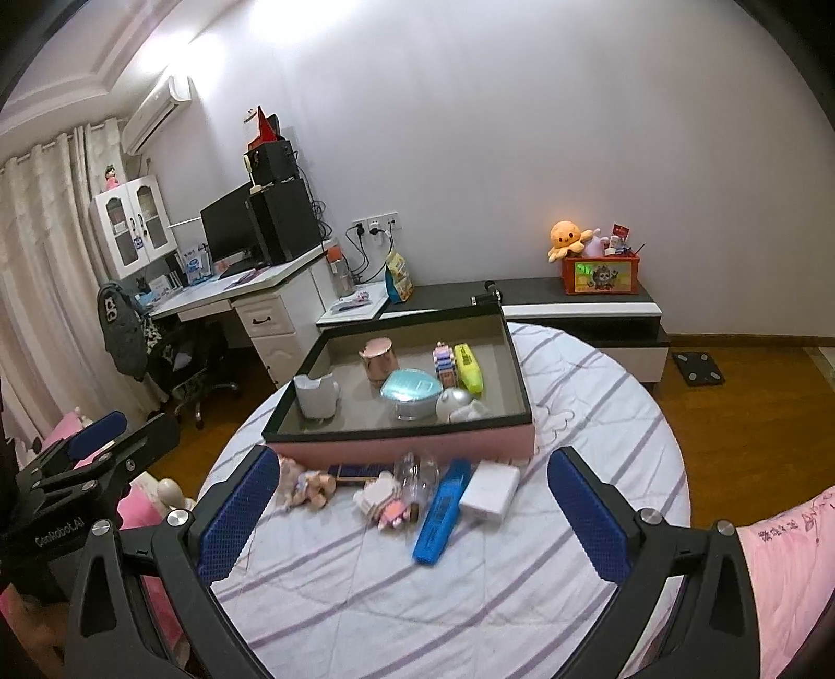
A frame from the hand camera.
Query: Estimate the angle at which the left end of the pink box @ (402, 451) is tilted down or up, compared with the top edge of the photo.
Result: 3 degrees down.
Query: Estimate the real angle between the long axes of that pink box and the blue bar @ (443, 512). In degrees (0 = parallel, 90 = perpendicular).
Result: 73 degrees.
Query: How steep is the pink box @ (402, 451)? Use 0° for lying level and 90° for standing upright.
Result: 0 degrees.
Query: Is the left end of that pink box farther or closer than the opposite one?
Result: Farther.
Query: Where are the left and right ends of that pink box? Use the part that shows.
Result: (268, 453) and (535, 437)
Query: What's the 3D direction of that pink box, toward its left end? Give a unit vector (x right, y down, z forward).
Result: [-0.98, 0.14, 0.17]
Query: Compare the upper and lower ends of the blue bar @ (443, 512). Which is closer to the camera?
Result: Lower.
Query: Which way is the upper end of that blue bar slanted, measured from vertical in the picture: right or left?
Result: Right.
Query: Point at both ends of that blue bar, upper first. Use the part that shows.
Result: (462, 459) and (421, 565)
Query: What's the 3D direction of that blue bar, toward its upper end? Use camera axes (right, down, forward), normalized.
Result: [0.35, -0.59, 0.72]
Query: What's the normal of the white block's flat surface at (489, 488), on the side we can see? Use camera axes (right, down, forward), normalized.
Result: [-0.19, -0.85, -0.49]
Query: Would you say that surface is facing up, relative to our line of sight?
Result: Yes.
